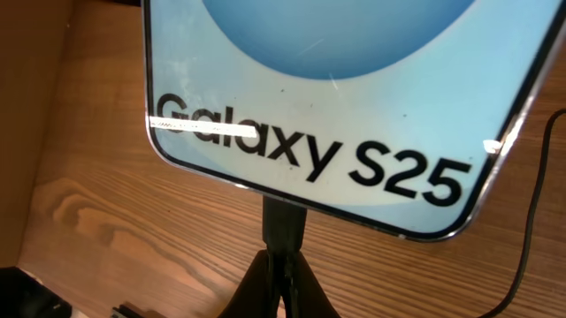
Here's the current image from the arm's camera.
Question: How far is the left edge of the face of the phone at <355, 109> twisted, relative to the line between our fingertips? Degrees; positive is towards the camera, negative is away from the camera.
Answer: -20

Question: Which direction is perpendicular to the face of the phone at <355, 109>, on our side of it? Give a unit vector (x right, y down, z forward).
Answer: [-0.34, 0.26, -0.90]

